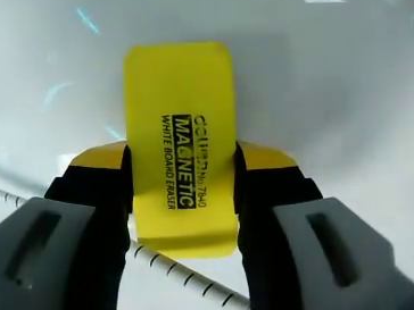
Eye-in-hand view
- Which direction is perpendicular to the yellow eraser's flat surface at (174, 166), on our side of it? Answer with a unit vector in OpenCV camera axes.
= x=0.09, y=0.27, z=-0.96
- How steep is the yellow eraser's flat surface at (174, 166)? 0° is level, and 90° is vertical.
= 5 deg.
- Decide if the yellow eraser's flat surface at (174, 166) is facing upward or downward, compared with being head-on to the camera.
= Downward.
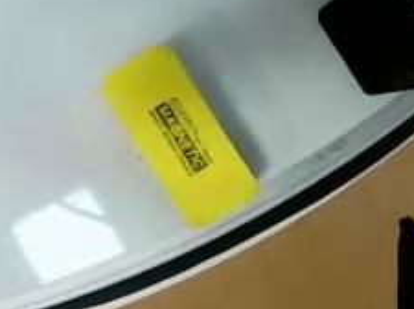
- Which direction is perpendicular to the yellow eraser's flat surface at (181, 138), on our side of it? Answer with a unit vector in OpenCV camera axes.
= x=-0.03, y=0.12, z=-0.99
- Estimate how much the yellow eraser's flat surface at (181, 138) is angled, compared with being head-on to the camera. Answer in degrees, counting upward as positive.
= -5
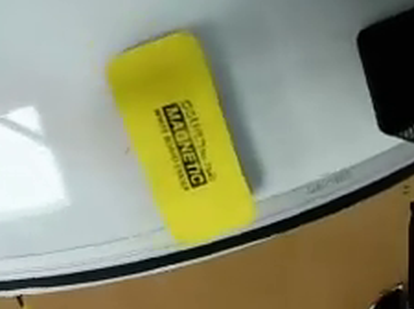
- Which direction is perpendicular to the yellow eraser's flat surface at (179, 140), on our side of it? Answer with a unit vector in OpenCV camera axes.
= x=0.10, y=0.26, z=-0.96
